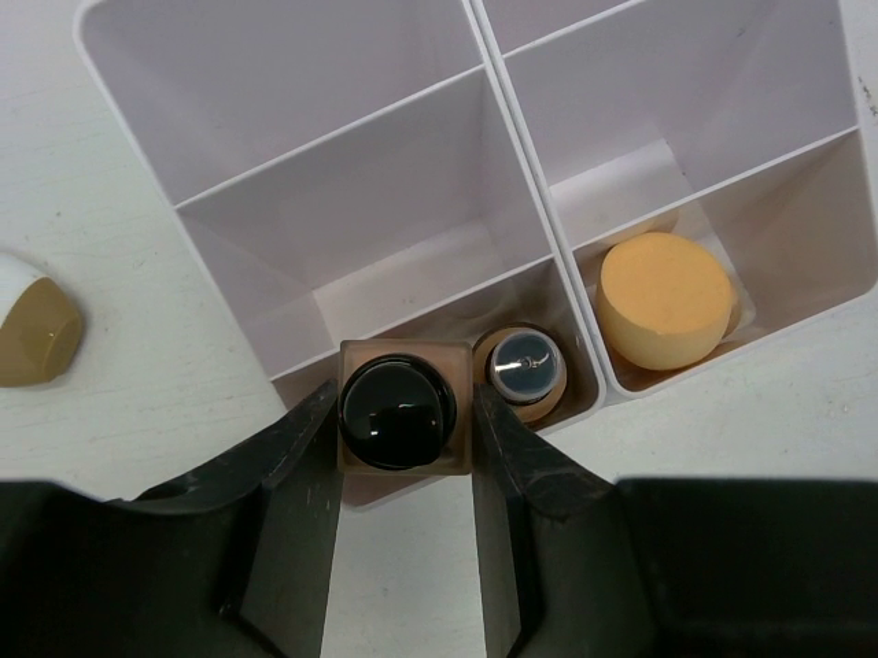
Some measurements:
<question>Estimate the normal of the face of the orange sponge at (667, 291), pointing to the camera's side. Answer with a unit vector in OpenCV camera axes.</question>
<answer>[-0.02, -0.31, -0.95]</answer>
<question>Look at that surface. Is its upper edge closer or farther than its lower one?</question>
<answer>Farther.</answer>
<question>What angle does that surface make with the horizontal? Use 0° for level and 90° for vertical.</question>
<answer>11 deg.</answer>
